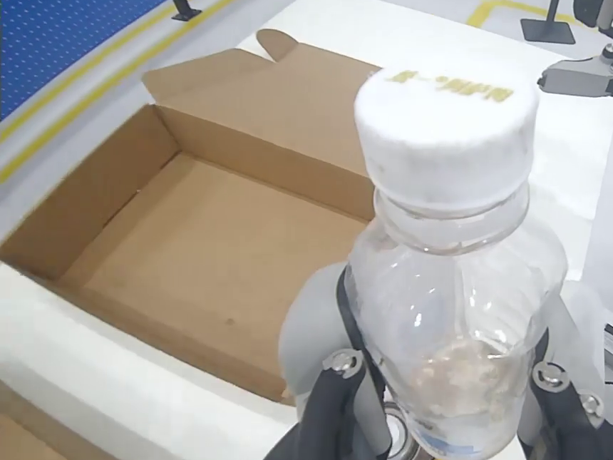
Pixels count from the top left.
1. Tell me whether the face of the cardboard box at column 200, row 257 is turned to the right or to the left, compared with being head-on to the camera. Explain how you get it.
Normal (right, down, forward): x=-0.25, y=-0.57, z=-0.78
Result: To the left.
